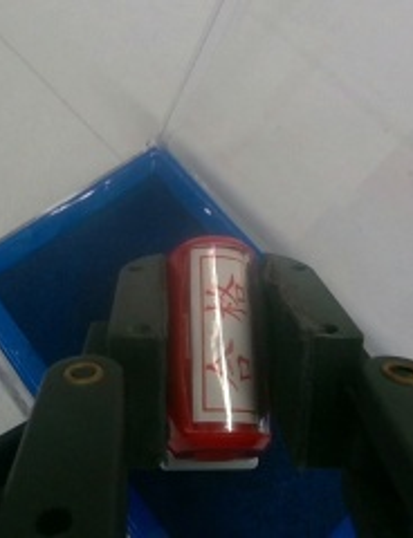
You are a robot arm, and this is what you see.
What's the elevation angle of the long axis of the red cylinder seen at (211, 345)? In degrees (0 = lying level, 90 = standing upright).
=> 4 degrees
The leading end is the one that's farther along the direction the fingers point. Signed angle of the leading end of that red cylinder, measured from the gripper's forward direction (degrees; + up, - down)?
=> 45
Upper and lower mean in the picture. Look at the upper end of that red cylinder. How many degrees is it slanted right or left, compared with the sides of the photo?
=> left by 5 degrees
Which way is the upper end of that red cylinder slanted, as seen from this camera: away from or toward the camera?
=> away
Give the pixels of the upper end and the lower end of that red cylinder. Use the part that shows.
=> (202, 237) and (220, 460)
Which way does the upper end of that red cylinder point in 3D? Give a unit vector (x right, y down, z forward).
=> [-0.07, -0.89, 0.44]
